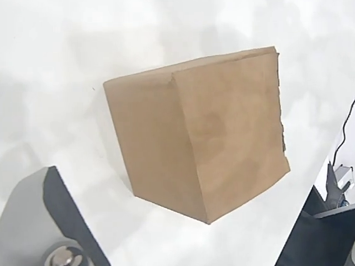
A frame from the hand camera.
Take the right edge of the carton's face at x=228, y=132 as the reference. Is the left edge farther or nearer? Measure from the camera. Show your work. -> Normal (right, down, forward): x=0.55, y=0.06, z=-0.83
Result: nearer
